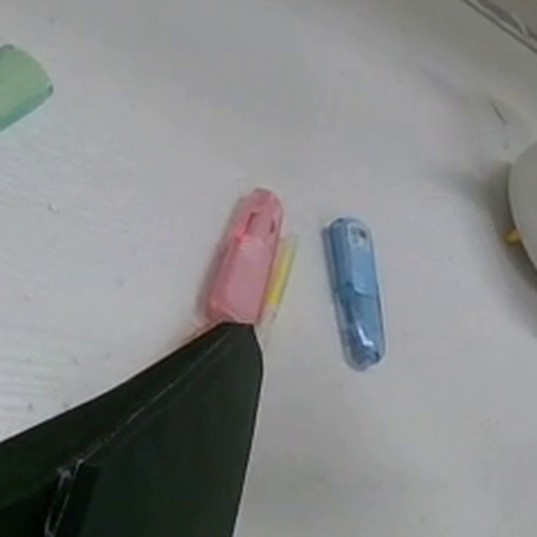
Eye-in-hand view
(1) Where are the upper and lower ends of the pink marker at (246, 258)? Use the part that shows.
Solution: (266, 190) and (225, 326)
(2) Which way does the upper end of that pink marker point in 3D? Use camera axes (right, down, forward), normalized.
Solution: [0.19, -0.70, 0.69]
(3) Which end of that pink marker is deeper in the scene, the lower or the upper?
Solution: the upper end
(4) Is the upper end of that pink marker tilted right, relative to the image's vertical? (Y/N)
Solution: Y
